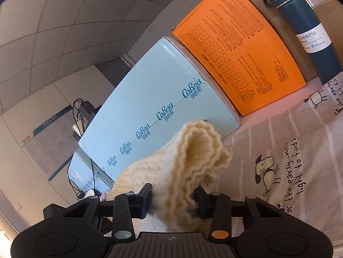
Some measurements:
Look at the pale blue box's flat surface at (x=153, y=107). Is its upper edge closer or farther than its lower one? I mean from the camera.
closer
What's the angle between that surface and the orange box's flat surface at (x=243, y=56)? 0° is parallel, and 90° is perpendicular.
20 deg
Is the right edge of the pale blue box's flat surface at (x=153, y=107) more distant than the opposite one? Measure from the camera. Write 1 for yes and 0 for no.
0
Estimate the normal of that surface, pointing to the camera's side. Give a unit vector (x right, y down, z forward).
[-0.25, 0.40, -0.88]
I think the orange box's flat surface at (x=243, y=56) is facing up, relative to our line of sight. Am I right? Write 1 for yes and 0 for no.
0
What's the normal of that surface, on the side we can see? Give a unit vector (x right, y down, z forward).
[-0.48, 0.56, -0.67]
